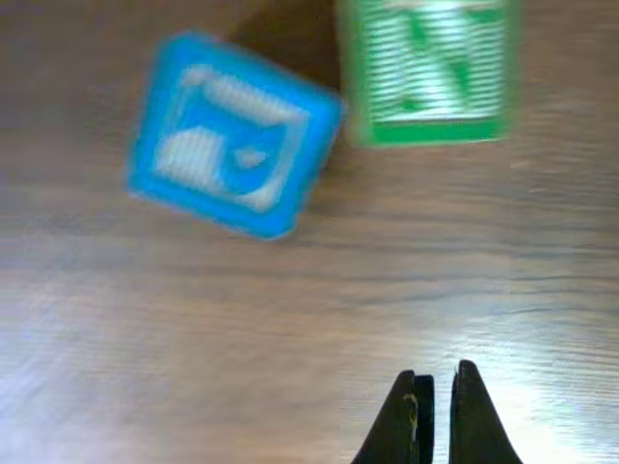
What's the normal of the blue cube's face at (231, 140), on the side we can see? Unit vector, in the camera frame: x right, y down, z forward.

x=-0.05, y=0.31, z=-0.95

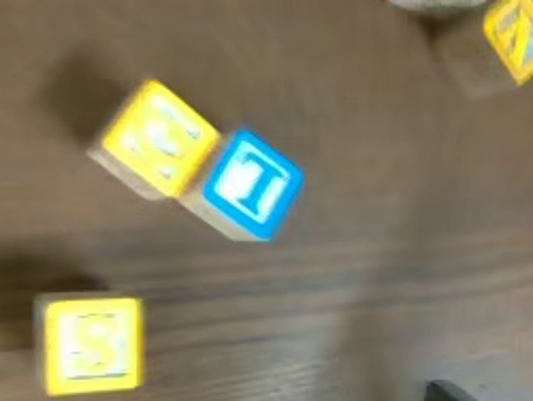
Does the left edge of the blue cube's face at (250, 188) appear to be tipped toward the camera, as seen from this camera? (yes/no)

Yes

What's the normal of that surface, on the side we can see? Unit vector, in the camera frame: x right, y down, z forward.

x=0.43, y=-0.05, z=-0.90

